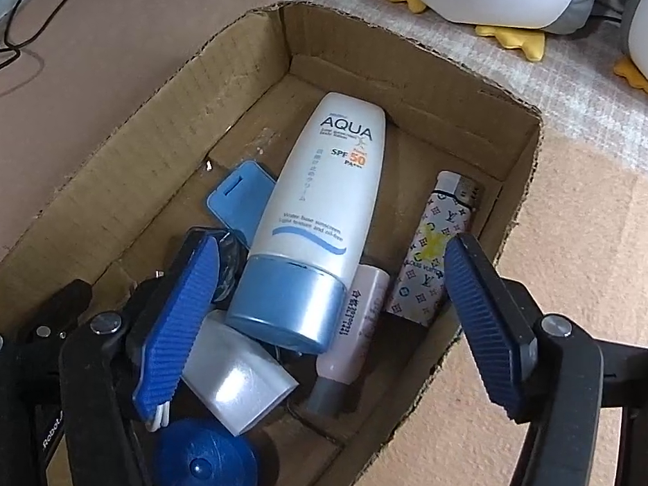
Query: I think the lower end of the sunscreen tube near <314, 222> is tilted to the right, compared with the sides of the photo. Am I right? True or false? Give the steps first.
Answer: Ends: lower <281, 347>; upper <347, 96>
Result: false
